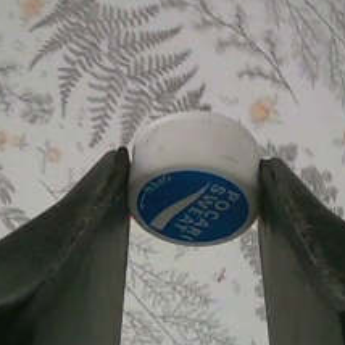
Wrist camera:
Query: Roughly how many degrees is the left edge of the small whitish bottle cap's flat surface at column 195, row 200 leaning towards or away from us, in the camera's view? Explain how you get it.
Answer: Normal (right, down, forward): (-0.08, 0.72, -0.69)
Result: 4 deg away
